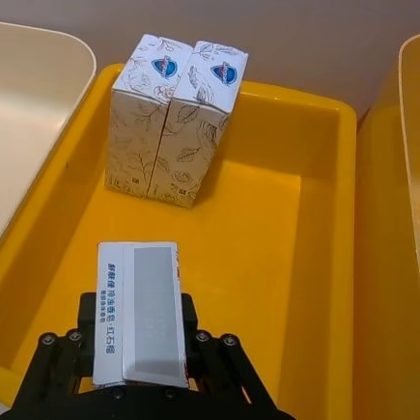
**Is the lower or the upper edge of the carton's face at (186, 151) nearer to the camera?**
upper

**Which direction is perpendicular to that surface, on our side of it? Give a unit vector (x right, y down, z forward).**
[-0.19, 0.77, -0.61]

